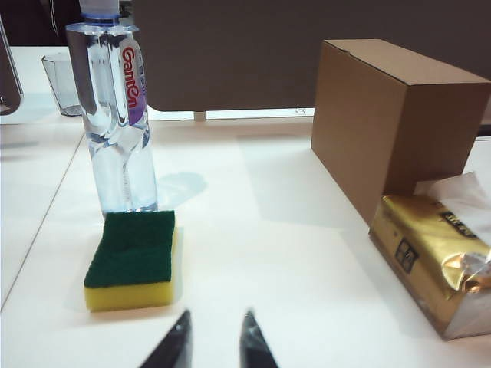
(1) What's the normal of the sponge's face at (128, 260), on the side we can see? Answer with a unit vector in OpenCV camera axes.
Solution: x=0.07, y=-0.88, z=-0.48
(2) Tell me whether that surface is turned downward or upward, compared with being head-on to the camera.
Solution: Up.
